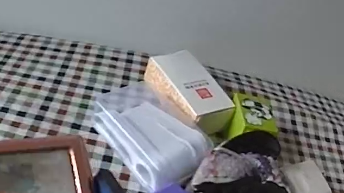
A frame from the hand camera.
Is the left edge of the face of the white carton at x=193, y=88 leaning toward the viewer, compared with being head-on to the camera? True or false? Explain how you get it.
Normal (right, down, forward): [0.20, -0.75, -0.63]
Result: true
